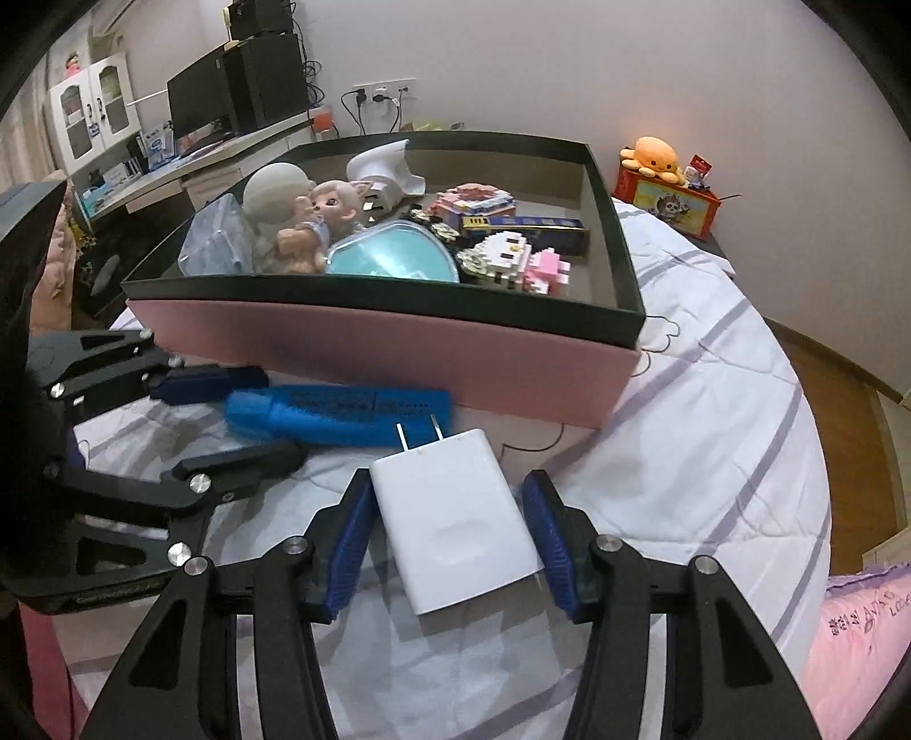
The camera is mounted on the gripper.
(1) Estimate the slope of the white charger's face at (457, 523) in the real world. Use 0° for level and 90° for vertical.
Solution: 2 deg
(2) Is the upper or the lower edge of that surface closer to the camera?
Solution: lower
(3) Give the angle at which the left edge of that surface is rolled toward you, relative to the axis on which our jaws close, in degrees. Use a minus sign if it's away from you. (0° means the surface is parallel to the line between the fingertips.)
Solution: -3
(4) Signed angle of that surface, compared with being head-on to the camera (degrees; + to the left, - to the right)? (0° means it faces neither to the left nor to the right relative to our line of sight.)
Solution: 1
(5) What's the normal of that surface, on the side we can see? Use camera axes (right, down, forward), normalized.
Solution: [-0.03, -0.62, -0.79]
